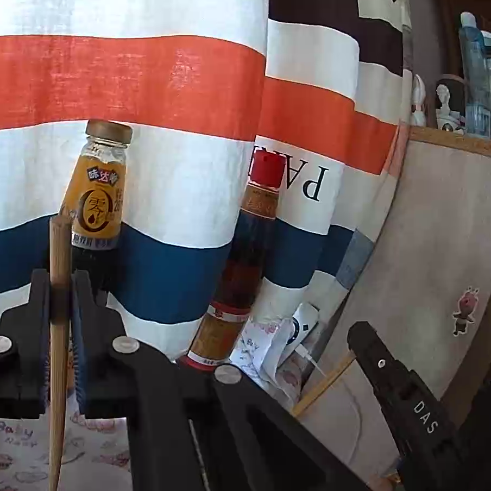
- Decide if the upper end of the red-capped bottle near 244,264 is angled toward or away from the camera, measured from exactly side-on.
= toward
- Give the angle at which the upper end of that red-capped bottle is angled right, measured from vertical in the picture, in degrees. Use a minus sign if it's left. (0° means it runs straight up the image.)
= 17
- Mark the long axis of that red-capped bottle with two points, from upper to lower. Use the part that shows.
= 270,150 and 203,373
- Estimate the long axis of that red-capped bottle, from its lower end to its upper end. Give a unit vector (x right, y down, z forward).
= (0.26, -0.96, -0.12)
